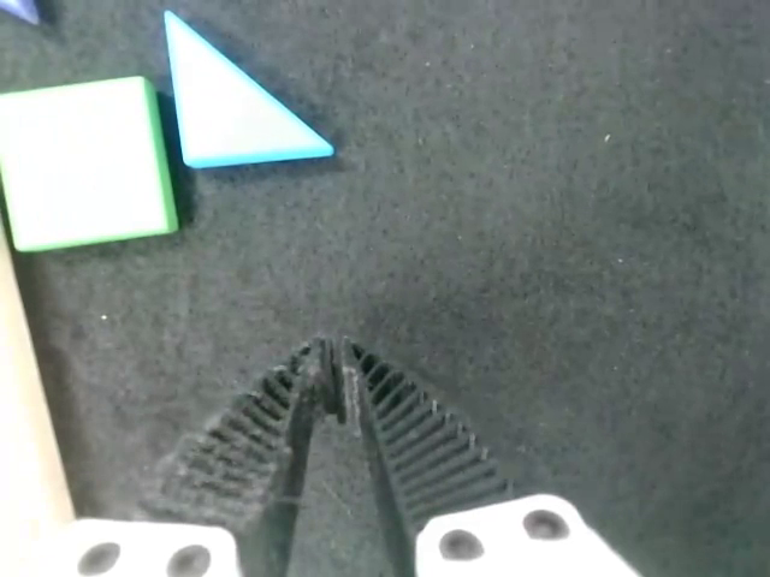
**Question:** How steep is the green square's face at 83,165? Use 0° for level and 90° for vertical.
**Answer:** 1°.

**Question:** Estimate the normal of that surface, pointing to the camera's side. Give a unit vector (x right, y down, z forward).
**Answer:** (0.07, 0.09, -0.99)

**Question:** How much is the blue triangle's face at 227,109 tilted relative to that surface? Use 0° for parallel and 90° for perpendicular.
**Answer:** 1°.

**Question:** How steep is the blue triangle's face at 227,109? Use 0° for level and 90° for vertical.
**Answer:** 2°.

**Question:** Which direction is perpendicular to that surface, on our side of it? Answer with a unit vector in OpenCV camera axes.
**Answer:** (0.08, 0.10, -0.99)

